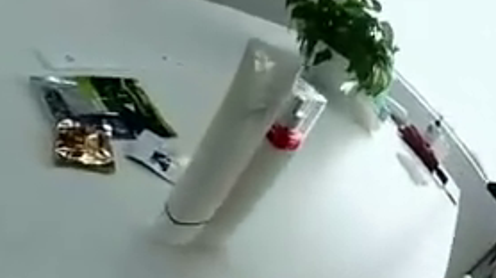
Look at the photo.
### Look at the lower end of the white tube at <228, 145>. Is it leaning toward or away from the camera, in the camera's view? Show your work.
Ends: lower <166, 242>; upper <282, 45>
Axis, upper to lower (right, down, forward): (-0.50, 0.77, 0.40)
Result: away

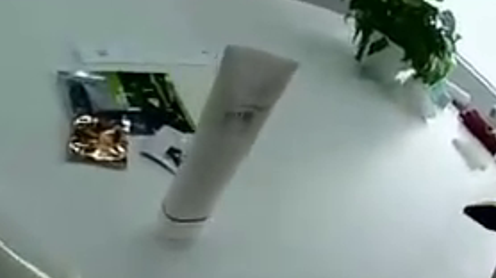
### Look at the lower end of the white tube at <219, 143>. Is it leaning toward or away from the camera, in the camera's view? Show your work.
Ends: lower <171, 238>; upper <266, 46>
Axis, upper to lower (right, down, forward): (-0.41, 0.76, 0.49)
Result: away

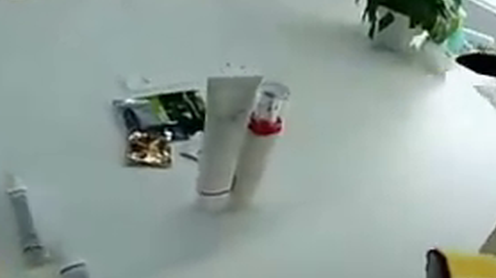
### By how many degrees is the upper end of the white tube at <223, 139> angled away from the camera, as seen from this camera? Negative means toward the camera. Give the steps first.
Ends: upper <236, 71>; lower <210, 206>
Axis, lower to upper (right, down, forward): (0.19, -0.80, -0.56)
Result: -36

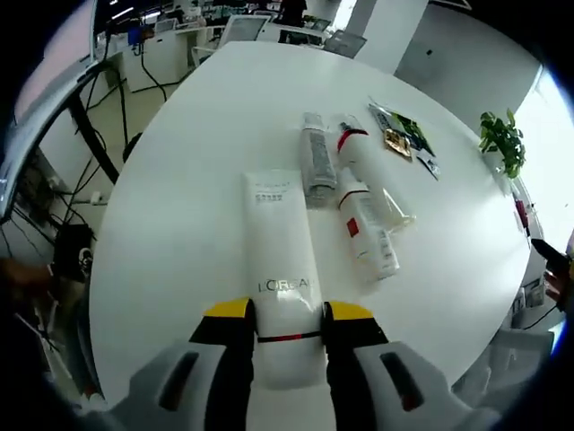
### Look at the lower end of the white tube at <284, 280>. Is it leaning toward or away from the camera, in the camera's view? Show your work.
Ends: lower <298, 387>; upper <273, 170>
Axis, upper to lower (right, down, forward): (0.11, 0.83, -0.55)
Result: toward

